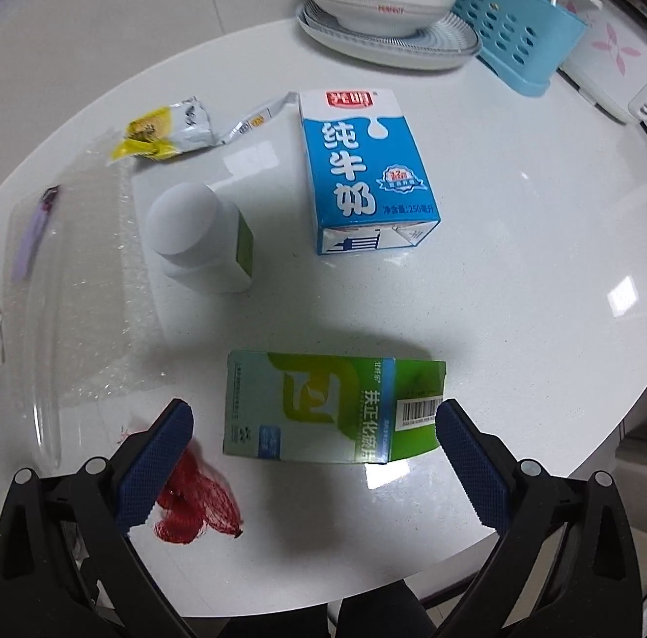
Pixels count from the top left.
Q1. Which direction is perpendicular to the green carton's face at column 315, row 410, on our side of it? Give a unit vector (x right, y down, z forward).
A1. [0.03, -0.16, -0.99]

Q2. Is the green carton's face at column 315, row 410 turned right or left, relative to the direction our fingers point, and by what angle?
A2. 0 deg.

